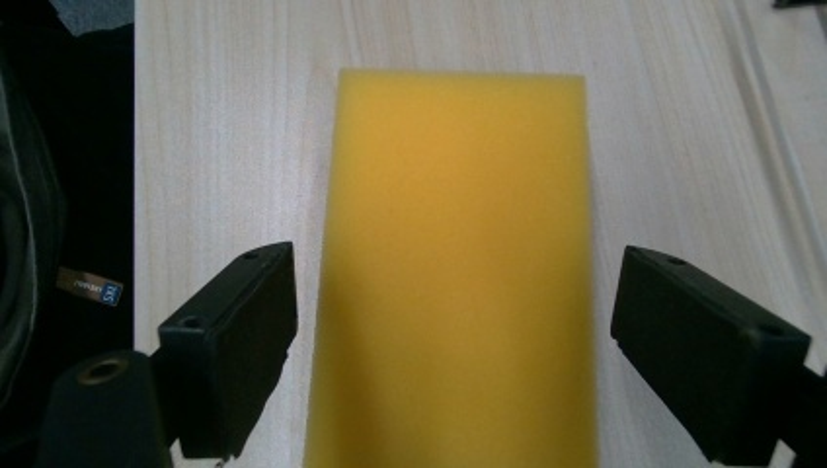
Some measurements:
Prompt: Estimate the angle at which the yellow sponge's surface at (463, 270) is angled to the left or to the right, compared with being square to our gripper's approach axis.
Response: 2 deg left

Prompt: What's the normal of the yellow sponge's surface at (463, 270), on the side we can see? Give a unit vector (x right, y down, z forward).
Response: x=-0.02, y=-0.19, z=-0.98

